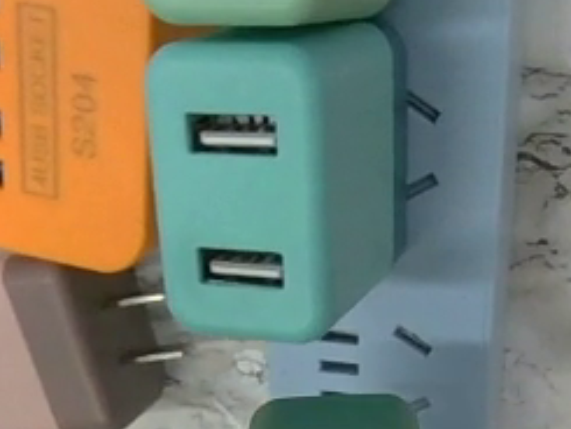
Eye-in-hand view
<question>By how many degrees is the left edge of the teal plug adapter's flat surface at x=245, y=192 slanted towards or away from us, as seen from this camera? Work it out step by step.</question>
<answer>Normal (right, down, forward): x=-0.33, y=0.23, z=-0.92
Result: Away from us by 22 deg</answer>
